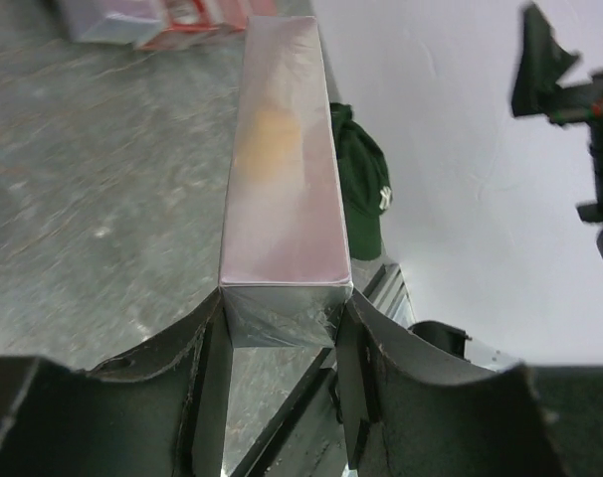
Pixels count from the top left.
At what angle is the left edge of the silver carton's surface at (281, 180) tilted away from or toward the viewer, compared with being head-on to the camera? toward by 2°
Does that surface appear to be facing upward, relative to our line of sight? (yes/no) yes
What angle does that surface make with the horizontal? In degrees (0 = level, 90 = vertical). 56°
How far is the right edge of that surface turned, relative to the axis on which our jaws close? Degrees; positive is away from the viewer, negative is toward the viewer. 2
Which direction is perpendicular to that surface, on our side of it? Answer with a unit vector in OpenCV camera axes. (0.06, -0.59, -0.80)
